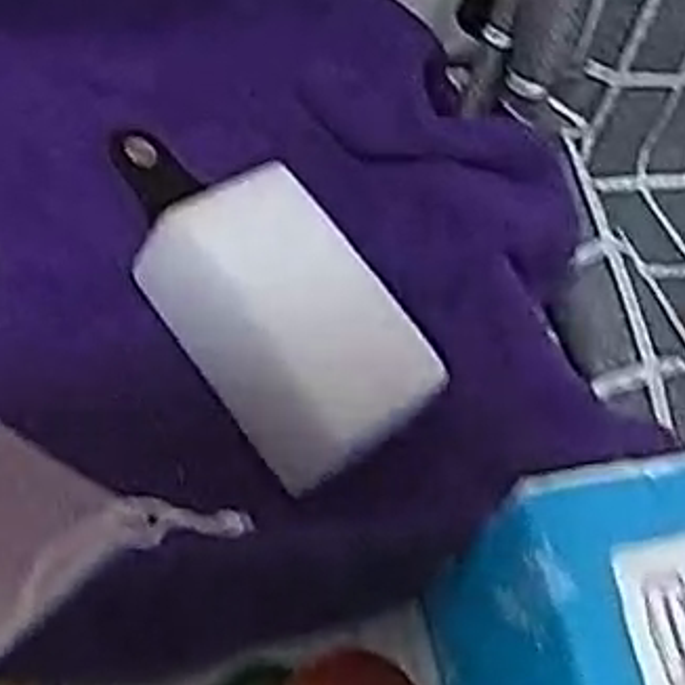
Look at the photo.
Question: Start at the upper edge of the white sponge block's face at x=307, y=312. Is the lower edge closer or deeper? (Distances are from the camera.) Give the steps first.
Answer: Normal (right, down, forward): x=0.43, y=-0.51, z=-0.74
Result: closer

